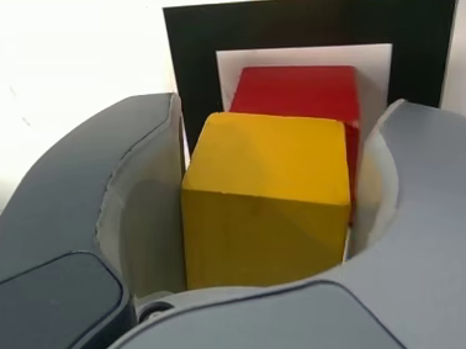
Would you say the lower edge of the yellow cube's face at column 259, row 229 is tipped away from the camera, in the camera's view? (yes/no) yes
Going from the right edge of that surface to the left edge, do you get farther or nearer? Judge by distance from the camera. farther
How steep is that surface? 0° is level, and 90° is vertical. 14°
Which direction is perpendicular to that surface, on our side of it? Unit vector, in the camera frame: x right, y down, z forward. (-0.18, 0.42, -0.89)
